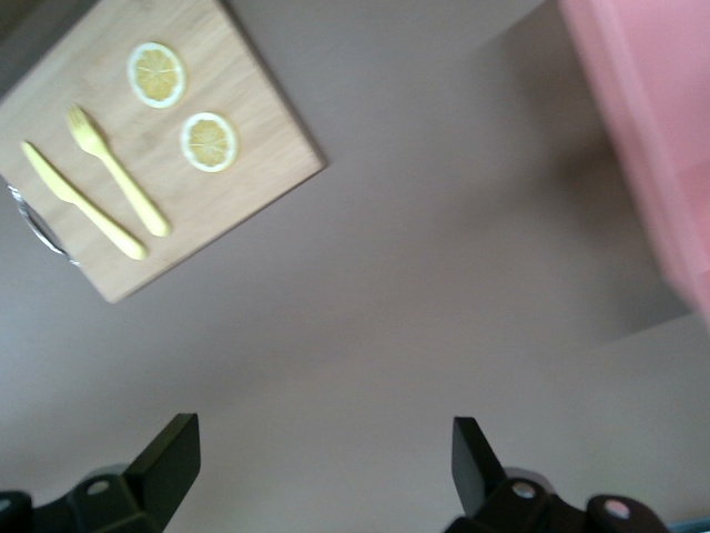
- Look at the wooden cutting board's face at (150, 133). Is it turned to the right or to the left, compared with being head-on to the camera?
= Left.
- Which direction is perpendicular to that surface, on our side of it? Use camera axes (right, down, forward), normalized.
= x=-0.14, y=0.37, z=-0.92
